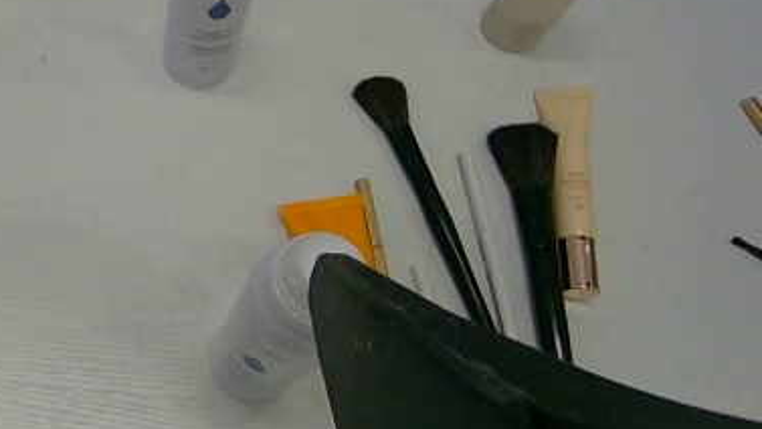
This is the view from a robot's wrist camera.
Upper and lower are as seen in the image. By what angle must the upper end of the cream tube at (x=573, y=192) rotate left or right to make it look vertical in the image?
turn it 3° right
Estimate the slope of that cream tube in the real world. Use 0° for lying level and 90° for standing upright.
2°
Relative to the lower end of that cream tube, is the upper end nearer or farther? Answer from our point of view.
farther
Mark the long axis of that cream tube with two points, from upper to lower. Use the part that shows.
(x=568, y=86) and (x=578, y=298)
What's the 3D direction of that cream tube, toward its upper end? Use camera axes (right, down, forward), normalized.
(0.07, -0.89, 0.45)
